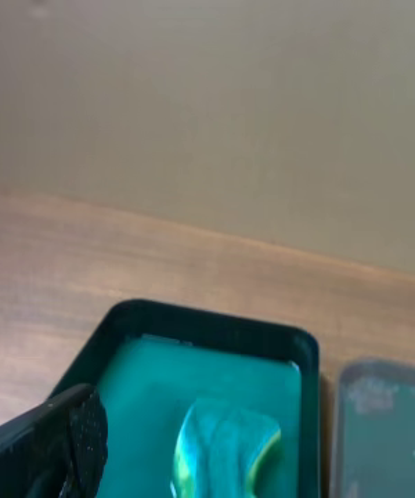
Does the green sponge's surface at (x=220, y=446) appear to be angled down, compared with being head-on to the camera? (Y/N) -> N
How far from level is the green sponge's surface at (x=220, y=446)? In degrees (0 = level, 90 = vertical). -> 5 deg
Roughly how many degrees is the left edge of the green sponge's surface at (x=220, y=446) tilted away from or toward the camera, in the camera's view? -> 5 deg toward
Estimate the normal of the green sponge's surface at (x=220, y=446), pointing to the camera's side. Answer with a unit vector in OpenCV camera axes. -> x=0.08, y=-0.83, z=-0.55
